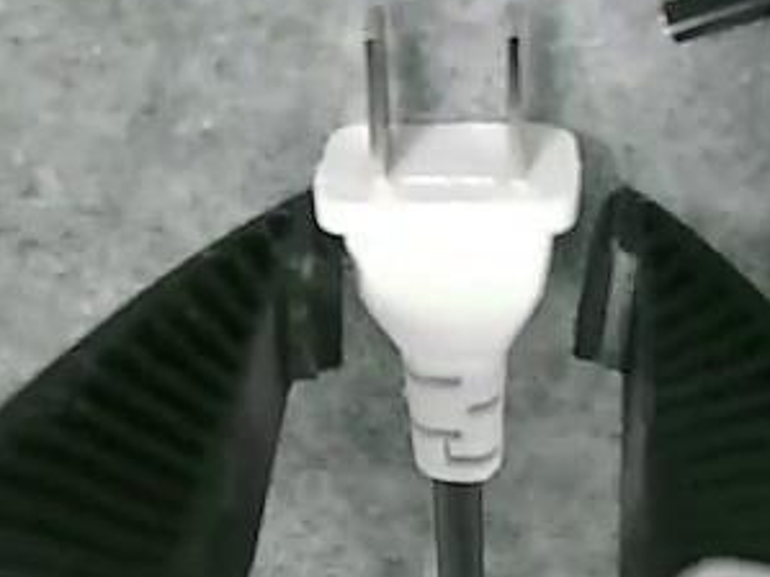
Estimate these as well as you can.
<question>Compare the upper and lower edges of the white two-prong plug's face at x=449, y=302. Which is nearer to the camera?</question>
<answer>the upper edge</answer>
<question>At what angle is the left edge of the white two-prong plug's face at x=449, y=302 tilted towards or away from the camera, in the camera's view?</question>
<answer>4° away from the camera</answer>
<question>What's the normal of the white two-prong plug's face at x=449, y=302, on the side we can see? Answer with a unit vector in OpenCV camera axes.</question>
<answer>x=-0.10, y=0.65, z=-0.76</answer>
